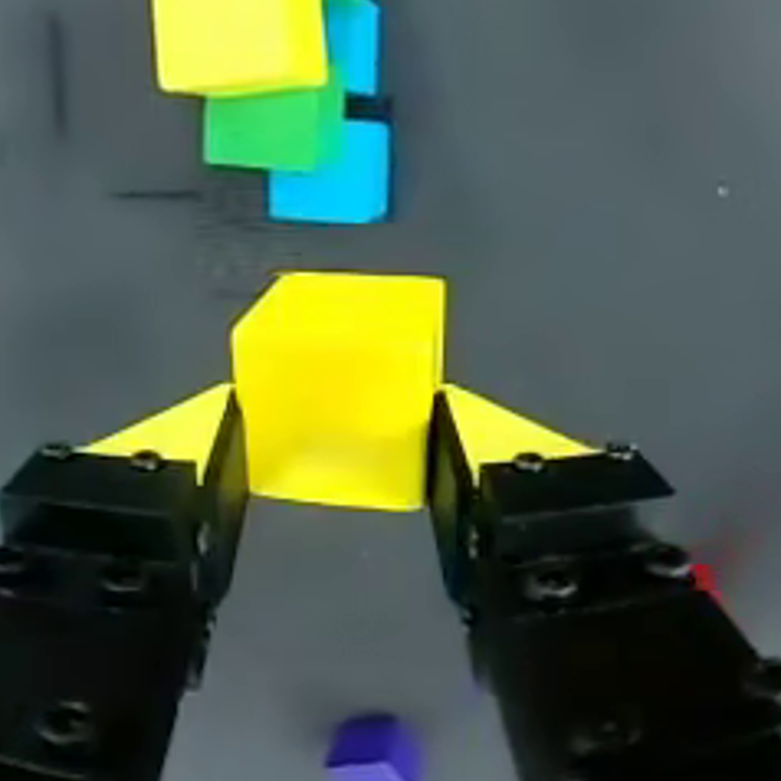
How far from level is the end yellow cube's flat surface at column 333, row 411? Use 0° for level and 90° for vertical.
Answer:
9°
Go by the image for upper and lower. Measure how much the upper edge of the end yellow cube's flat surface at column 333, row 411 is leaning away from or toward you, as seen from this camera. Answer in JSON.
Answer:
{"direction": "toward", "degrees": 28}
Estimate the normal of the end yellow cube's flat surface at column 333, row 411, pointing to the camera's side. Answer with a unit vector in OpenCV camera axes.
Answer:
x=-0.05, y=0.45, z=-0.89
